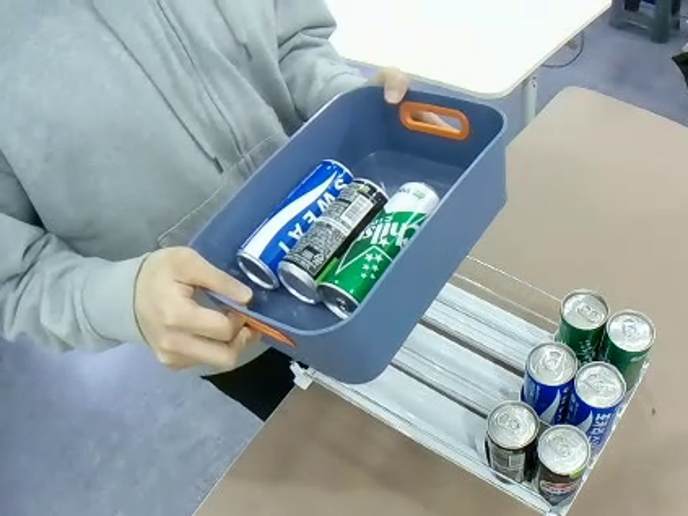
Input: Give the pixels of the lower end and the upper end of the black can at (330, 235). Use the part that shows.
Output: (284, 288) and (377, 184)
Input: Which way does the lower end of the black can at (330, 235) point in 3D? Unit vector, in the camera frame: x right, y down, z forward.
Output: x=-0.61, y=0.71, z=-0.34
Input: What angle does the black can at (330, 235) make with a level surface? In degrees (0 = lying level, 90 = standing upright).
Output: 4°
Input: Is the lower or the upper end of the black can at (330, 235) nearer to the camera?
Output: Lower
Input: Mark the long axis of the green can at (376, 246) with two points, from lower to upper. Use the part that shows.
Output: (326, 307) and (428, 186)
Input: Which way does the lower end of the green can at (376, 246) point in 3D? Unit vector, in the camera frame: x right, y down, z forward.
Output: x=-0.61, y=0.73, z=-0.33
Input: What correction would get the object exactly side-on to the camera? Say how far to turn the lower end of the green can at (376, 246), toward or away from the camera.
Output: Turn it 22° away from the camera
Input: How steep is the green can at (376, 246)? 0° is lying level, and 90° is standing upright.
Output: 5°
